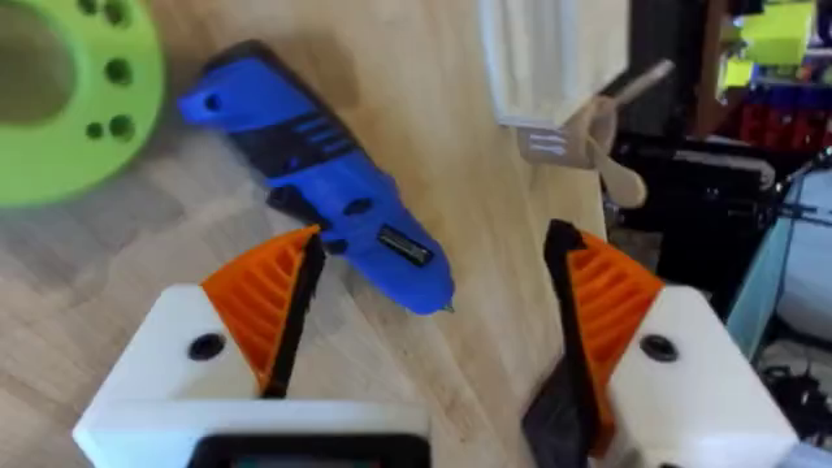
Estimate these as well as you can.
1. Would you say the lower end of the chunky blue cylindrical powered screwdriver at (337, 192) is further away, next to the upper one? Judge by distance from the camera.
Yes
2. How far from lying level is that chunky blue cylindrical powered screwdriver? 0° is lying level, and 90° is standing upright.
6 deg
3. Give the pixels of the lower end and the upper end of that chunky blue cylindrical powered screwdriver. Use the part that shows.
(442, 315) and (220, 53)
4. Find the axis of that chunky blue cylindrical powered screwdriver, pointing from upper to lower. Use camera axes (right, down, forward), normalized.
x=0.49, y=0.64, z=0.59
